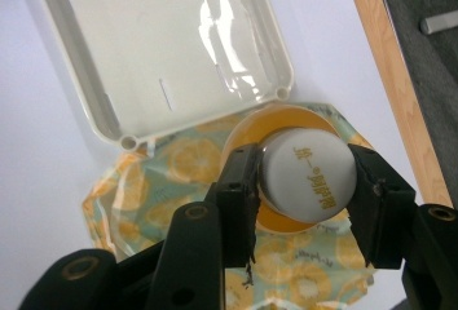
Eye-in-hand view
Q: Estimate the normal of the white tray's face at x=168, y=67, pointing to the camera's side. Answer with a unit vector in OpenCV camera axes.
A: [0.18, -0.02, -0.98]
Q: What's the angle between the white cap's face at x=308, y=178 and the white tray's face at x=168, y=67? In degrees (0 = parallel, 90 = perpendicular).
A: 15 degrees
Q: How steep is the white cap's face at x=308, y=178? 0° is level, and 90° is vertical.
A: 15 degrees
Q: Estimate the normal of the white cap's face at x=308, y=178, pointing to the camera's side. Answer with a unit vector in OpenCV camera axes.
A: [-0.07, -0.07, -1.00]
